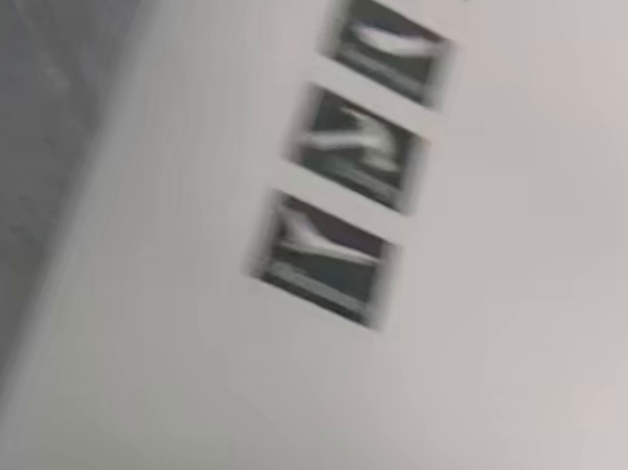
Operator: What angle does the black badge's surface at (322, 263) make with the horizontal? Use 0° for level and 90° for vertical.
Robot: 6 deg
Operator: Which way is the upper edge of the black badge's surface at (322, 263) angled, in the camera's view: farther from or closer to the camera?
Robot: farther from the camera
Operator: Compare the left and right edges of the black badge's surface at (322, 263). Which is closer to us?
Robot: the left edge
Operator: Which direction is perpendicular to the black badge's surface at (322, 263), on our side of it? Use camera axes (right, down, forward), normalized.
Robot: (0.28, -0.50, -0.82)
